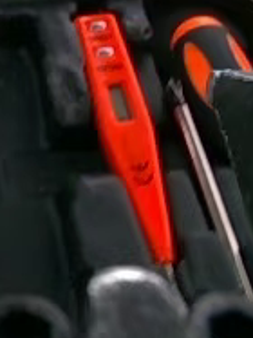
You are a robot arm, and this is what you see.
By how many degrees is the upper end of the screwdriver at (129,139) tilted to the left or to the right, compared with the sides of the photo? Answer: 17 deg to the left
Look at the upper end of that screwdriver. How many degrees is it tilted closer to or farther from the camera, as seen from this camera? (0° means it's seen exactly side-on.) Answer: 35 deg farther from the camera
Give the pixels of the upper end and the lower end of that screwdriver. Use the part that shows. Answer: (90,12) and (170,273)
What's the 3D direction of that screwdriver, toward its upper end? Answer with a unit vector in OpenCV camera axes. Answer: [-0.22, -0.82, 0.53]
